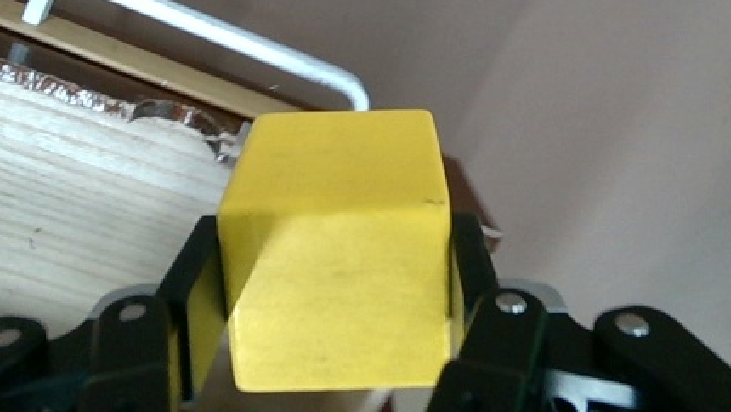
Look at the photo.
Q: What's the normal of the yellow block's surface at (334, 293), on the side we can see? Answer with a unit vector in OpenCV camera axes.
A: (-0.01, 0.49, -0.87)
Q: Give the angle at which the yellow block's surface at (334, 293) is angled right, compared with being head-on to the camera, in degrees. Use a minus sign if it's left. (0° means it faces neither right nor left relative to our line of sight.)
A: -4
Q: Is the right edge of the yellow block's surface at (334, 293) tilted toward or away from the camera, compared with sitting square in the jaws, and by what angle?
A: 0 degrees
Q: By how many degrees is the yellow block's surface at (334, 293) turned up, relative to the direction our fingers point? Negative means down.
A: -6
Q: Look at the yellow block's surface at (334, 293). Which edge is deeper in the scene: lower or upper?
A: the lower edge
